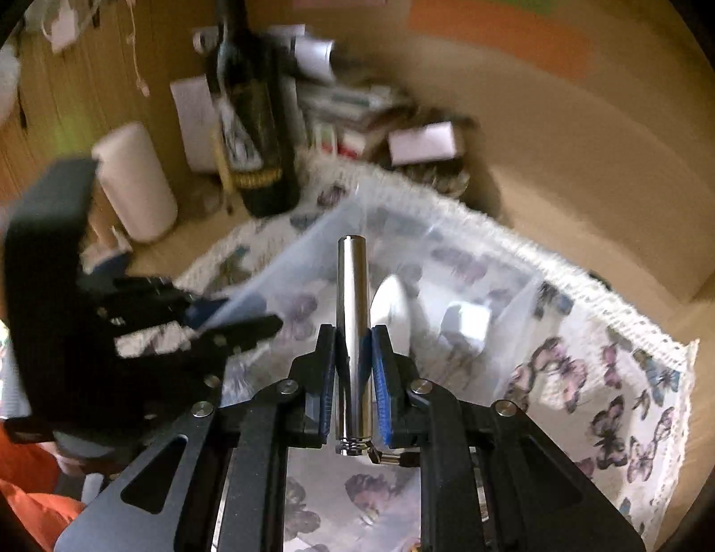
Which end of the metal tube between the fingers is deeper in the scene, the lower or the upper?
the upper end
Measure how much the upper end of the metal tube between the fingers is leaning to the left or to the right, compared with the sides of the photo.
0°
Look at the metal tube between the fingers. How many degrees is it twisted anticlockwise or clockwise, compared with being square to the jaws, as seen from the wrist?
0°
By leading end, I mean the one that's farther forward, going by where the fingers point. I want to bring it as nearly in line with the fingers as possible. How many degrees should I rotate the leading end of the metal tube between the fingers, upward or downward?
turn it downward by 52°
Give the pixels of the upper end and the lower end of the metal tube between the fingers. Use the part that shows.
<353, 235> and <354, 455>
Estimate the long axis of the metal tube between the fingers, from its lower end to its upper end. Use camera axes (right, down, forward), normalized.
[-0.01, -0.93, 0.37]
